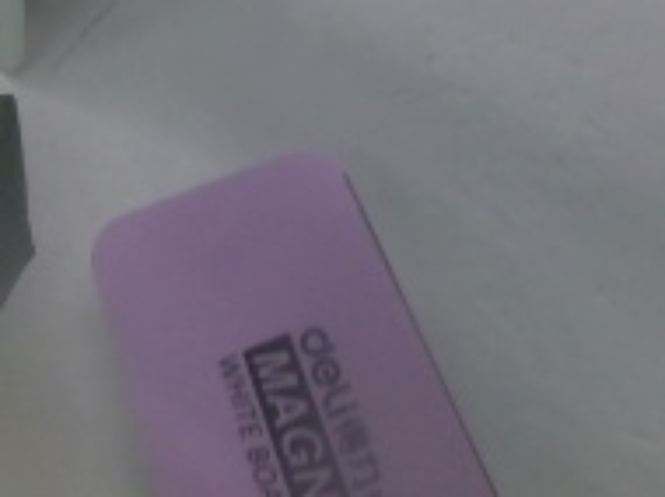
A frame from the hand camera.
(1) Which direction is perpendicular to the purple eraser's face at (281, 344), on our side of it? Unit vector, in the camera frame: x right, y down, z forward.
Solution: x=0.00, y=-0.33, z=-0.94
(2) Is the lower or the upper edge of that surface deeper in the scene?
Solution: The upper edge
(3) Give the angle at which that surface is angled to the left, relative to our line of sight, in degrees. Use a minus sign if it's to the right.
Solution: 4
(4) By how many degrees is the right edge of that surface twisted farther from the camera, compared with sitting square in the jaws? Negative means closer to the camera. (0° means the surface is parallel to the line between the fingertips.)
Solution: -3
